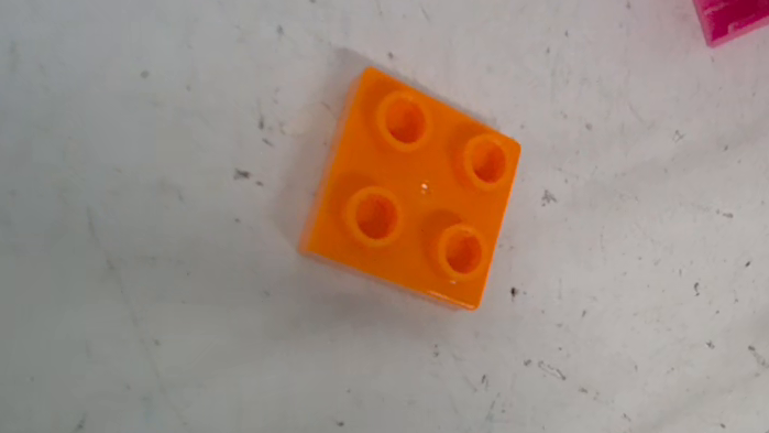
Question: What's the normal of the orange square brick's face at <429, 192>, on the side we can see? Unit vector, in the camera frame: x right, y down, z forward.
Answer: (0.27, -0.12, -0.95)

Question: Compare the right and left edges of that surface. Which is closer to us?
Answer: The left edge

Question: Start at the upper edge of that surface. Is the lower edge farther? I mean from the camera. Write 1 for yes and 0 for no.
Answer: 0

